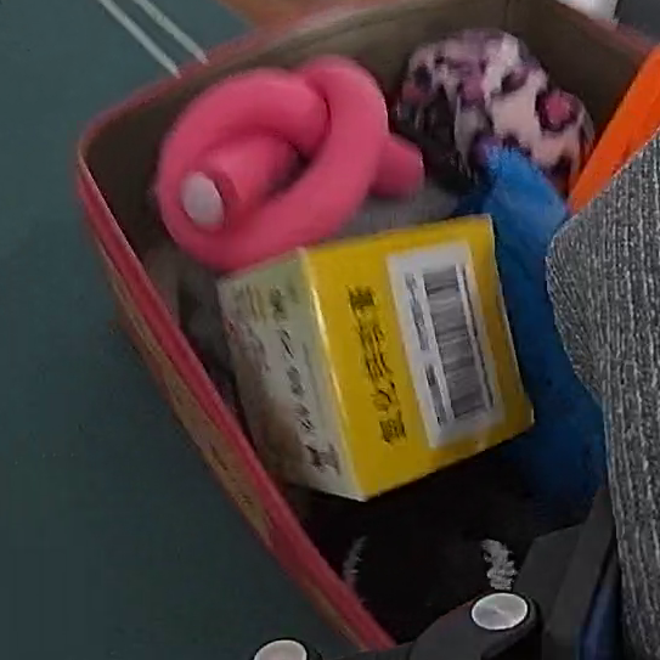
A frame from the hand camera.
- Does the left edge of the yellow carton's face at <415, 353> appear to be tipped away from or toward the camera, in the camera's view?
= Toward
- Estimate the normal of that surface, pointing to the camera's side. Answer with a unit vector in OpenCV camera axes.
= (0.46, -0.09, -0.88)
